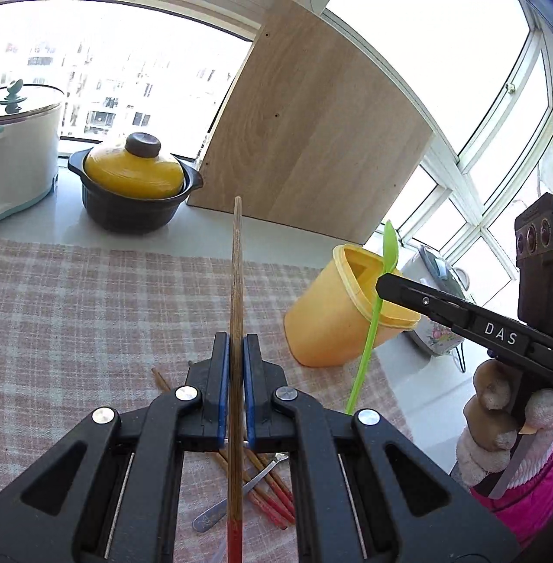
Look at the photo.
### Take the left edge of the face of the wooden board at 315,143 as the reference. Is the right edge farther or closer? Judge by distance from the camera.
farther

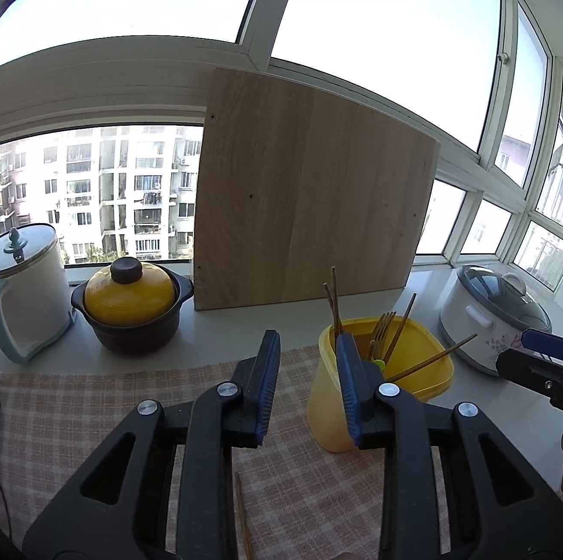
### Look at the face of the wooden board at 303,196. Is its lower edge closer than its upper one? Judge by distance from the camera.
no

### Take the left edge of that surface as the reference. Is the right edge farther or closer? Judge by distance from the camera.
farther

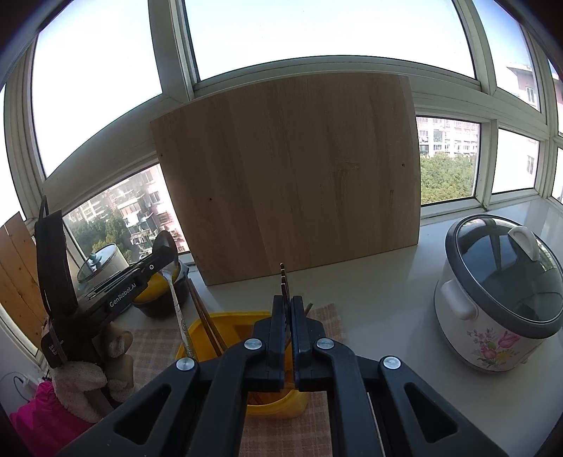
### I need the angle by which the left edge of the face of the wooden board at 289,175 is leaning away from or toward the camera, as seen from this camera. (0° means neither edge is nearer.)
3° toward the camera

